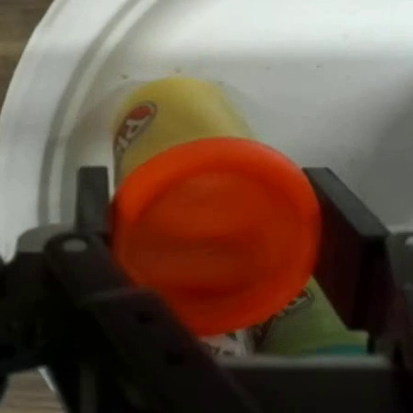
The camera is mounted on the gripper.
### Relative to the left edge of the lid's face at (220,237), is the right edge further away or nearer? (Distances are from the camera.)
Further away.

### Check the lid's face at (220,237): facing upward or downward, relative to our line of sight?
Downward.

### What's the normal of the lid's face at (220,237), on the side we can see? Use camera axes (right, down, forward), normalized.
[0.15, 0.37, -0.92]

